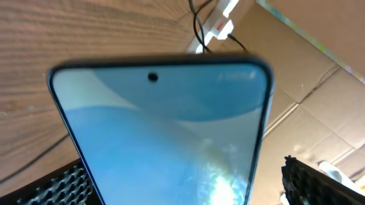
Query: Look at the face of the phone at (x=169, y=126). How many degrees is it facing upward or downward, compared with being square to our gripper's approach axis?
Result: 4° down
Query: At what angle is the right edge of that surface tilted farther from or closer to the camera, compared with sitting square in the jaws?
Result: 2° closer
